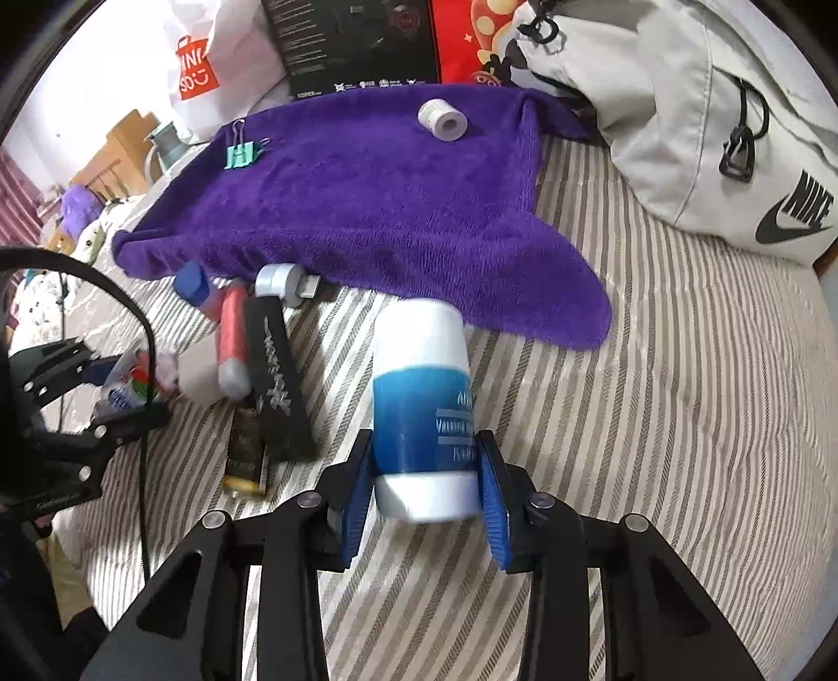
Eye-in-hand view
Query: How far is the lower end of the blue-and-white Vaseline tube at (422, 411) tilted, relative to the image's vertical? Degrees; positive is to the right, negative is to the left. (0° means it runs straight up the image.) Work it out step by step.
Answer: Ends: lower (431, 522); upper (414, 299)
Result: 4
